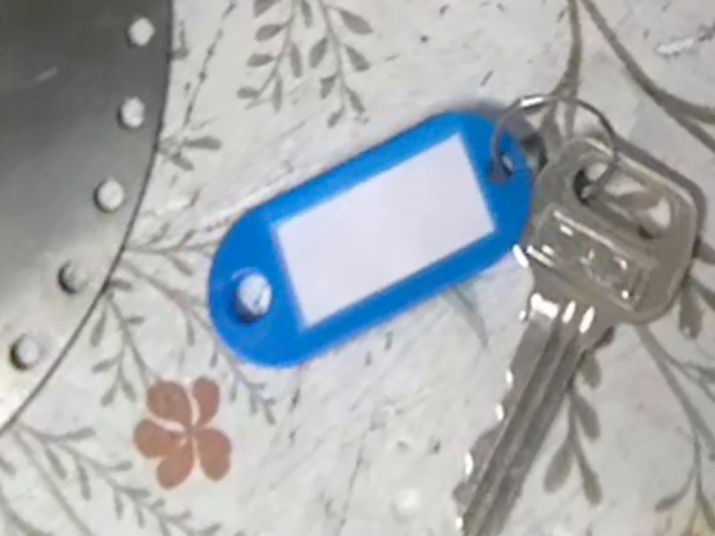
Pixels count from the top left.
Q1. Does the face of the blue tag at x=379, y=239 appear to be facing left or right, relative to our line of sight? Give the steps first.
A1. Normal (right, down, forward): x=-0.33, y=-0.08, z=-0.94
Result: Left

